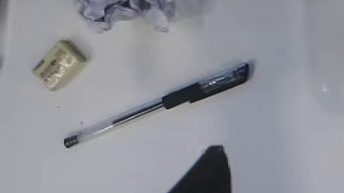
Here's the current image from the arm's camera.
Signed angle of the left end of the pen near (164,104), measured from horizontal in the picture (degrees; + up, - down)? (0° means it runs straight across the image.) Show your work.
Ends: left (63,142); right (252,70)
Result: -21

